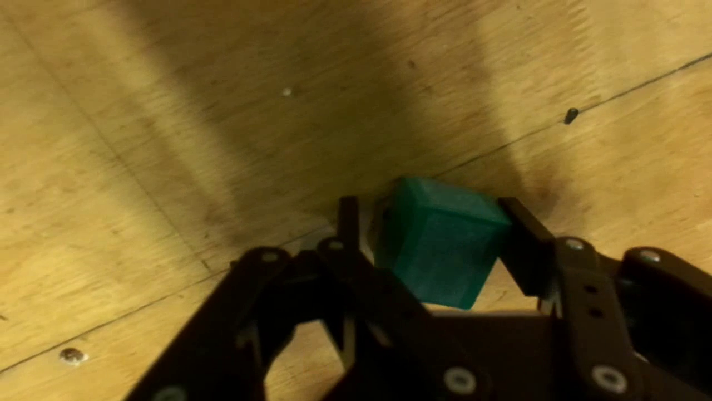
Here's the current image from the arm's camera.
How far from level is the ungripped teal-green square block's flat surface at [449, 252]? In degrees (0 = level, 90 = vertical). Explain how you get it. Normal (right, down, forward): [0.12, 0.41, -0.90]
Up: [0.10, 0.41, -0.91]
Result: 1 degree.
